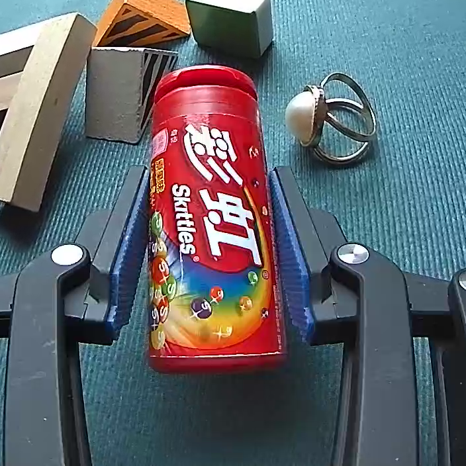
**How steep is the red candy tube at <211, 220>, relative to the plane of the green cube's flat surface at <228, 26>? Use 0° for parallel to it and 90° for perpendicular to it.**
58°

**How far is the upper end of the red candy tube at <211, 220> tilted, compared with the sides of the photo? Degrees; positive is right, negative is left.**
-1

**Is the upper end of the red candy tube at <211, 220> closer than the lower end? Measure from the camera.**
No

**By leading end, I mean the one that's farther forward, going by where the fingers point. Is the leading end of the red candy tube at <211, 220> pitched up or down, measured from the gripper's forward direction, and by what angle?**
Up by 38°

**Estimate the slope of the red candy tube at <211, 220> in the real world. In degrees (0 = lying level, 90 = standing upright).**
10°

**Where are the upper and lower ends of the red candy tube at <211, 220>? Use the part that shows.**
<207, 66> and <215, 371>

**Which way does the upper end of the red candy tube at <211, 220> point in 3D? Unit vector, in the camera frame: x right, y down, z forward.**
(-0.05, -0.97, 0.25)

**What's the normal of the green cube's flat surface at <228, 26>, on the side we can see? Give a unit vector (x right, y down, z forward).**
(-0.48, 0.82, -0.32)

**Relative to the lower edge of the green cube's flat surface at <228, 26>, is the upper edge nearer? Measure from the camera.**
Yes

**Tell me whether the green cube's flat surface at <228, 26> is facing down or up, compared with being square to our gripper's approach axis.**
Down

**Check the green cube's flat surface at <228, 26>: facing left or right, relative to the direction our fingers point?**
Left

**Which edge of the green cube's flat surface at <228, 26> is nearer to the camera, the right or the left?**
Right

